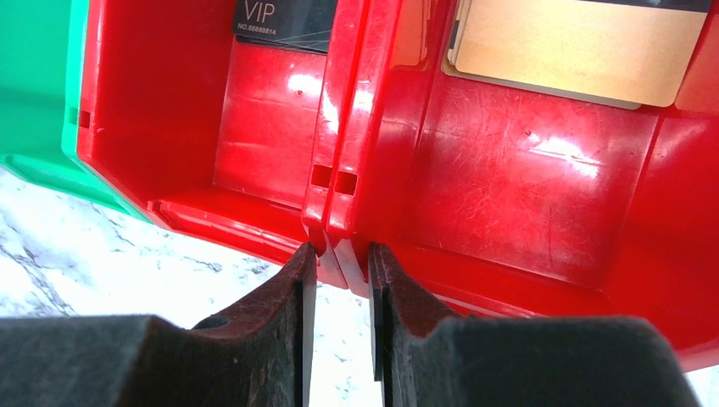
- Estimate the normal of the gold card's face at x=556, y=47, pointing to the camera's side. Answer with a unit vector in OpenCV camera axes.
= x=-0.27, y=0.09, z=-0.96
